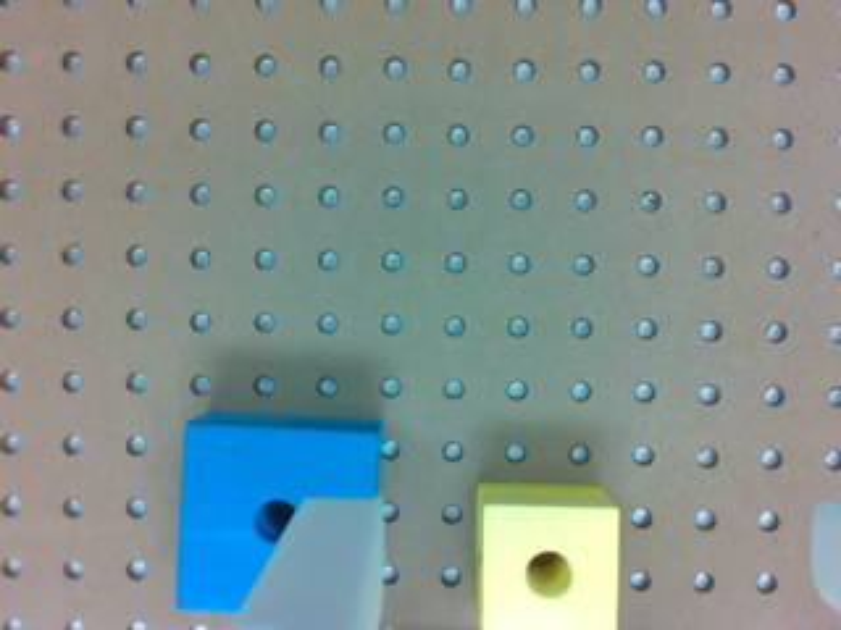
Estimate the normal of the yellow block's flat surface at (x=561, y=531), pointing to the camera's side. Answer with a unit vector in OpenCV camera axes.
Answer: x=0.01, y=0.05, z=-1.00
